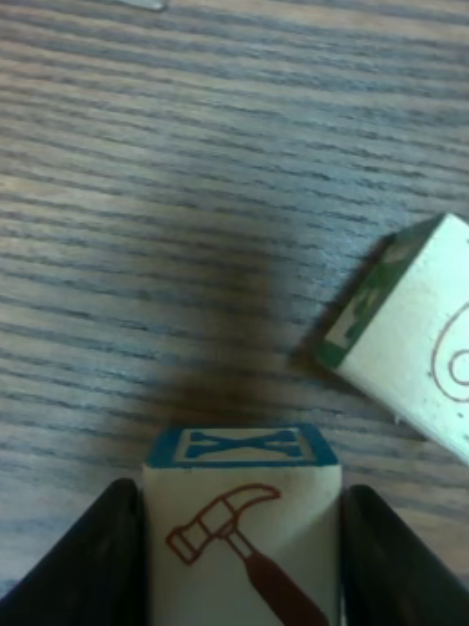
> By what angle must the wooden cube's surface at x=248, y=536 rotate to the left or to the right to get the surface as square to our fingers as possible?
turn it left by 4°
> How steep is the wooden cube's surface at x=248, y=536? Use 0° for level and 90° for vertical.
2°
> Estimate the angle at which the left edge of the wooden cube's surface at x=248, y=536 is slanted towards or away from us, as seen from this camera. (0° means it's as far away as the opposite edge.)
towards by 3°
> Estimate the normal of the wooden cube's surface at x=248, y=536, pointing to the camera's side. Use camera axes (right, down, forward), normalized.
(0.02, 0.00, -1.00)
